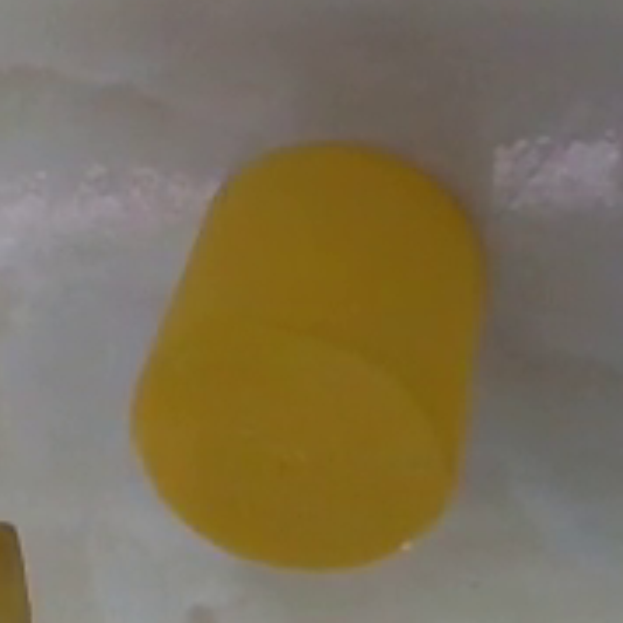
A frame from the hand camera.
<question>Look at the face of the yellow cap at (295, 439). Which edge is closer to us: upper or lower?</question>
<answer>The upper edge.</answer>
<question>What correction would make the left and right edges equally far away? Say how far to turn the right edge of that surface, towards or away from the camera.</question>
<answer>Turn it 15 deg away from the camera.</answer>
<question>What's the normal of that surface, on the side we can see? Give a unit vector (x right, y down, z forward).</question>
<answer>[-0.19, 0.57, -0.80]</answer>
